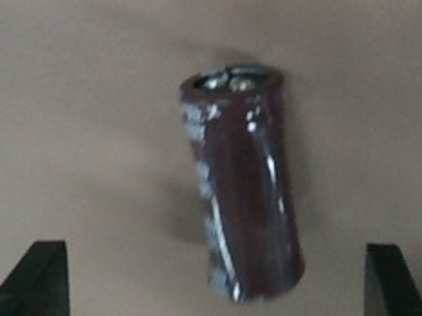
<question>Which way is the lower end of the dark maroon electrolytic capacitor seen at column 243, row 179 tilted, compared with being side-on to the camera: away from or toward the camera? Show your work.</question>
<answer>Ends: lower column 260, row 299; upper column 227, row 67
Axis, upper to lower (right, down, forward): x=0.15, y=0.94, z=0.32
Result: away</answer>
